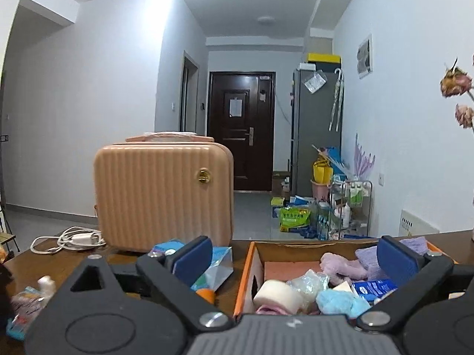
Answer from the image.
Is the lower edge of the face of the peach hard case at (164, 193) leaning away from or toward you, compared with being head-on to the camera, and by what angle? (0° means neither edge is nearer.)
11° away.
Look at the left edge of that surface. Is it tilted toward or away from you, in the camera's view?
Away.
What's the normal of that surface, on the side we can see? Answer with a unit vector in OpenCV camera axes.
x=-0.07, y=0.13, z=-0.99
